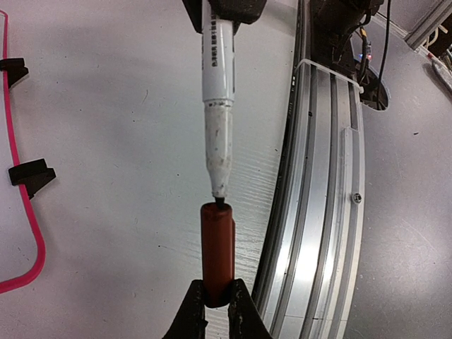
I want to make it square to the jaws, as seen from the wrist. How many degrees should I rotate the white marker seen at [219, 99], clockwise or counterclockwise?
0°
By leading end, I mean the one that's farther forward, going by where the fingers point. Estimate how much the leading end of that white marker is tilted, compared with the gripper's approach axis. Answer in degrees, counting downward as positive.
-72
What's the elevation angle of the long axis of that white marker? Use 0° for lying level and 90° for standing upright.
28°
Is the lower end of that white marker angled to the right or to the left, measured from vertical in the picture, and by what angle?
0°
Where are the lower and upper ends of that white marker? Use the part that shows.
[219, 198] and [218, 0]
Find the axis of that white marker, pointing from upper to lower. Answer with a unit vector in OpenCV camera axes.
[0.00, 0.99, 0.15]
